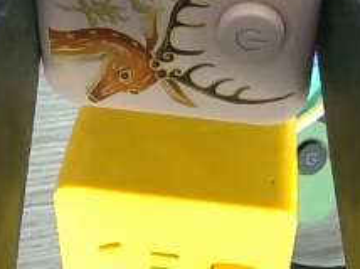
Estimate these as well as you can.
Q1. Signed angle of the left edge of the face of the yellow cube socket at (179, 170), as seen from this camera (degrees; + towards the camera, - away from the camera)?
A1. 0

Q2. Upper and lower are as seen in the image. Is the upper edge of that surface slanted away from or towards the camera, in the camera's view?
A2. away from the camera

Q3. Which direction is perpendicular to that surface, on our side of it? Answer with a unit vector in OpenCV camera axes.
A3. x=0.00, y=-0.44, z=-0.90

